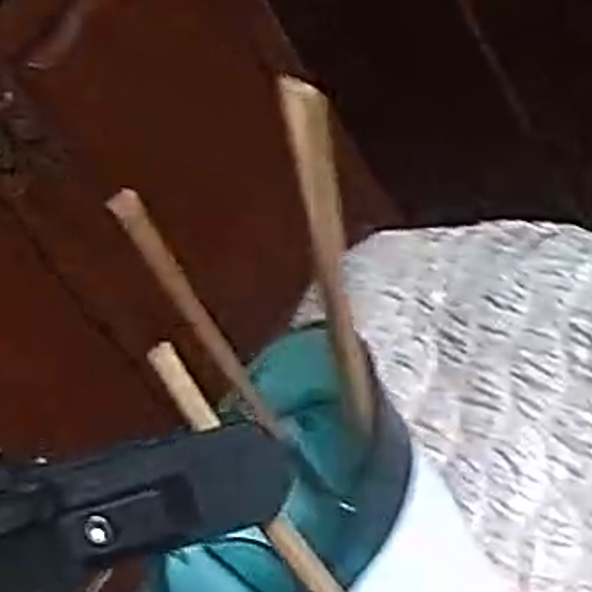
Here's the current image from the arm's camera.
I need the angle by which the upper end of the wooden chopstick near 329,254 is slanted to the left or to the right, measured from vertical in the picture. Left by 10°
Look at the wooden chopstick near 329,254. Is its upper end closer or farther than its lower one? Closer
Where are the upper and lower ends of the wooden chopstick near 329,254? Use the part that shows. 302,73 and 366,433
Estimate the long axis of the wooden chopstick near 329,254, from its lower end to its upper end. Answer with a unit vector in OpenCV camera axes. (-0.19, -0.95, -0.24)
